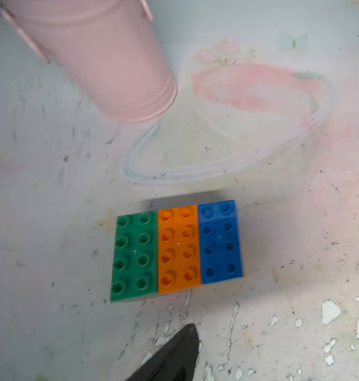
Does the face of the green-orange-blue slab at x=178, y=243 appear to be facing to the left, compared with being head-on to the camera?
Yes
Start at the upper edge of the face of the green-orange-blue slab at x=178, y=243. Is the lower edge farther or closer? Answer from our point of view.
Closer
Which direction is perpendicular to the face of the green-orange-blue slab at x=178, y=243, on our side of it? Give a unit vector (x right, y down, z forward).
x=-0.34, y=-0.42, z=-0.84
